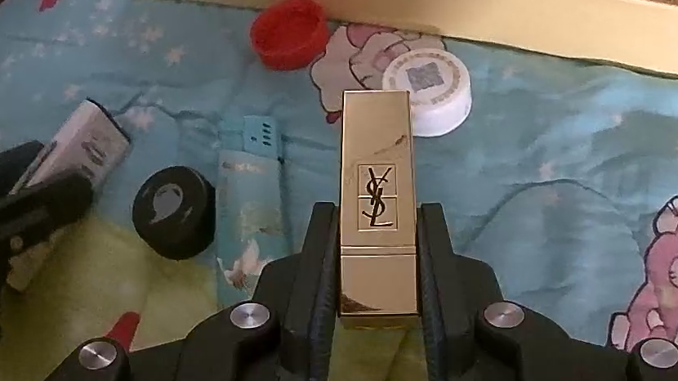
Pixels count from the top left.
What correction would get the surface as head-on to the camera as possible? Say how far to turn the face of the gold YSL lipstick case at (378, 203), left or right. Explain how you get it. Normal (right, down, forward): (-0.13, -0.41, -0.90)
Result: Turn it 4° right.
